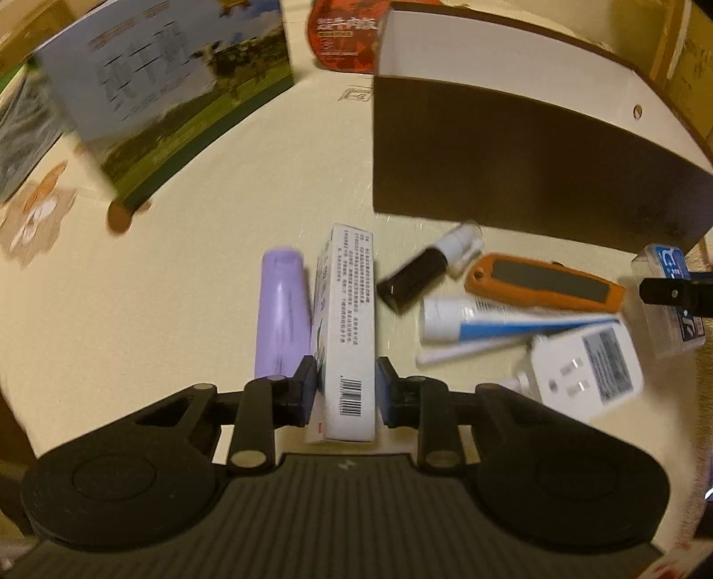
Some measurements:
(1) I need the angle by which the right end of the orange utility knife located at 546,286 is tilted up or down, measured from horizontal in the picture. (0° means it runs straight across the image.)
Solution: Down by 10 deg
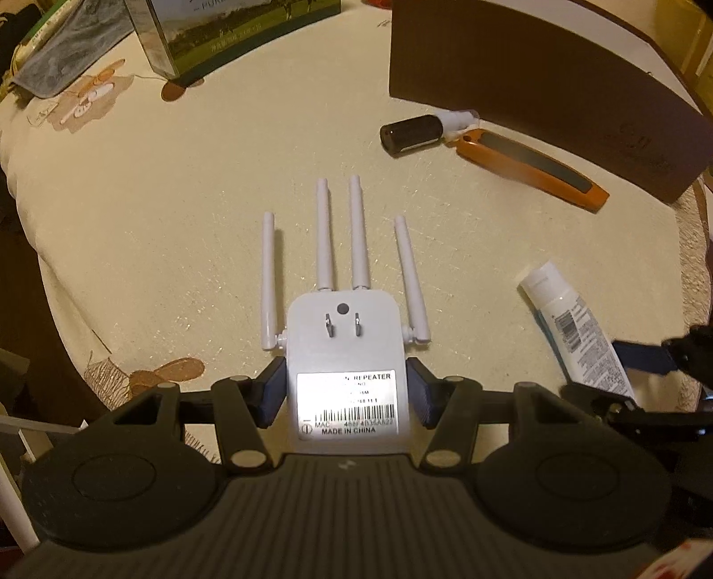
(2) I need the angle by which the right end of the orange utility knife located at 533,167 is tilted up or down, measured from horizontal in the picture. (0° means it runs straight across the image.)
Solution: Down by 24 deg
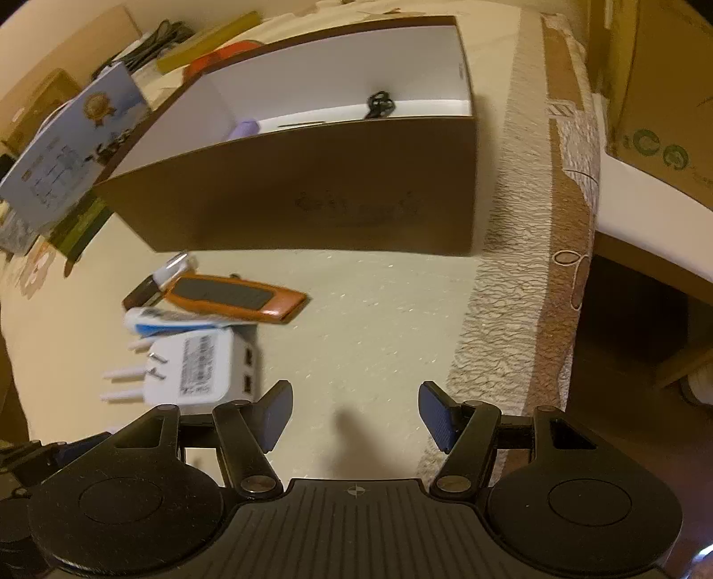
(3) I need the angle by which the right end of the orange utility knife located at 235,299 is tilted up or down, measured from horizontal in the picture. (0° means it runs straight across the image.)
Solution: Down by 9 deg
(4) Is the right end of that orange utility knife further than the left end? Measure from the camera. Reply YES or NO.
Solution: NO
